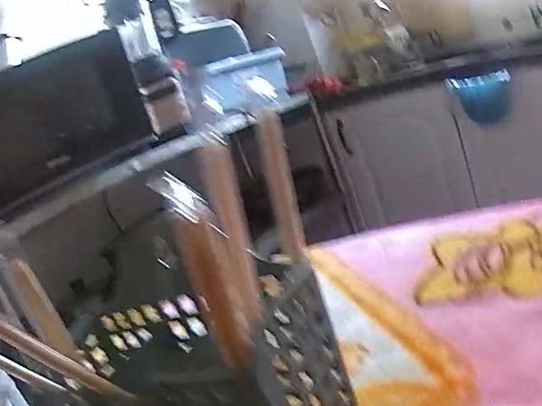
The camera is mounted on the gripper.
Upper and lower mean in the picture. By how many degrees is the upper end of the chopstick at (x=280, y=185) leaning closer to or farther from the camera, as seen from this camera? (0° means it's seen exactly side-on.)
8° closer to the camera.
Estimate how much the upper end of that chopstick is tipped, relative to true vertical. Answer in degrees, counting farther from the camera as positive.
1
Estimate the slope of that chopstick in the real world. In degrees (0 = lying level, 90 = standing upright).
82°.
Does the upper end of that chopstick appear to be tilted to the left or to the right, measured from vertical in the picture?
To the left.
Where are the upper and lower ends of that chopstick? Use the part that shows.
(x=263, y=109) and (x=298, y=261)
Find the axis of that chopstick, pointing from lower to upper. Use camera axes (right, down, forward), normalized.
(-0.23, -0.96, -0.16)
